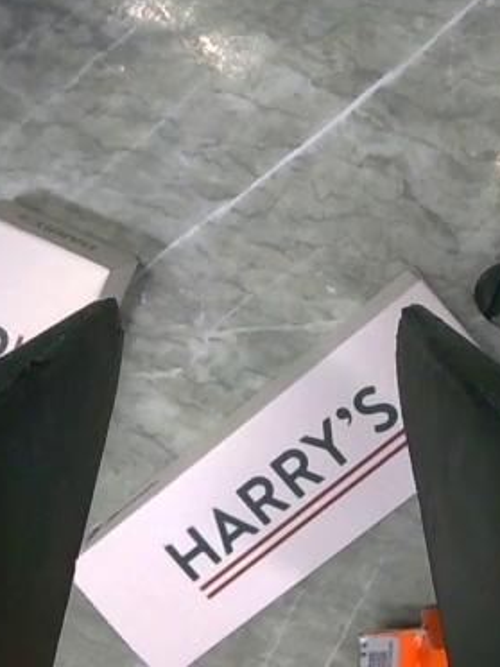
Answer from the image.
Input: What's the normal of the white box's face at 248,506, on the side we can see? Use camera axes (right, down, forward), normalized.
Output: x=-0.12, y=0.21, z=-0.97
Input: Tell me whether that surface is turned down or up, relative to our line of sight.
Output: down
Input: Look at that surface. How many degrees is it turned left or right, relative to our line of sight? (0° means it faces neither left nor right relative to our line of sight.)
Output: left by 7 degrees
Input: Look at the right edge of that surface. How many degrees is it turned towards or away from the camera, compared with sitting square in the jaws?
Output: towards by 4 degrees
